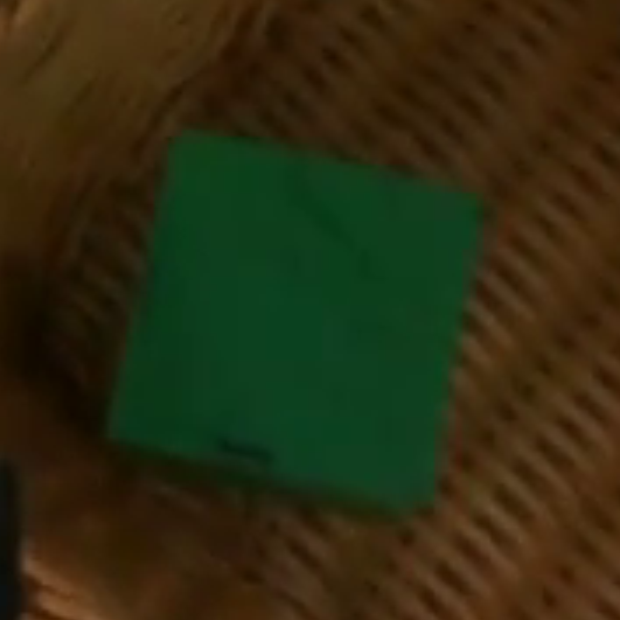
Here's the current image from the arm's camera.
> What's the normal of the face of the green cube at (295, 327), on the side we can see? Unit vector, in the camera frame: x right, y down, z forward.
(0.08, -0.12, -0.99)
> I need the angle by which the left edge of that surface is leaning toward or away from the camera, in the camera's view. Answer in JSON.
{"direction": "toward", "degrees": 4}
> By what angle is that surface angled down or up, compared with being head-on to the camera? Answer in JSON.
{"direction": "up", "degrees": 7}
